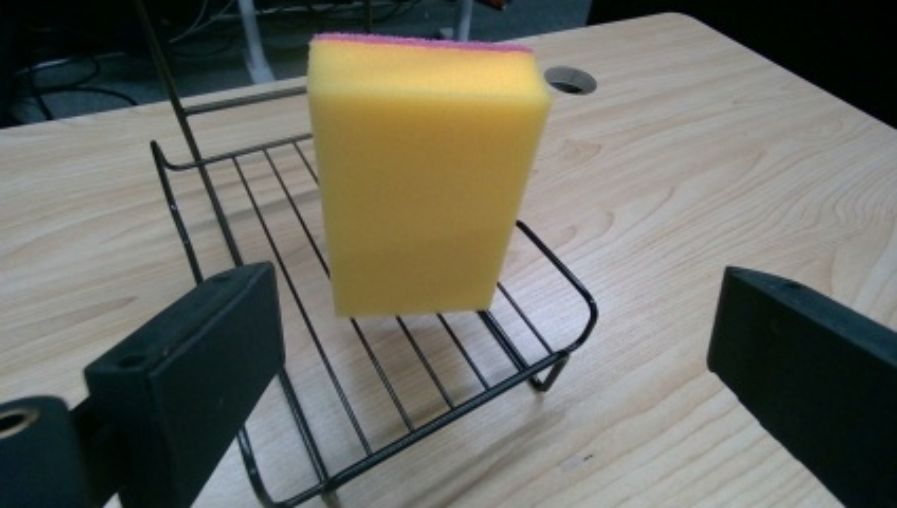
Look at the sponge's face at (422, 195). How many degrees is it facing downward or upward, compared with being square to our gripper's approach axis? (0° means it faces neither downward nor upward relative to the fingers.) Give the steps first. Normal (right, down, forward): x=0.11, y=0.73, z=-0.67
Fingers: x=0.00, y=-0.30, z=0.95
Result: Downward by 30 deg.
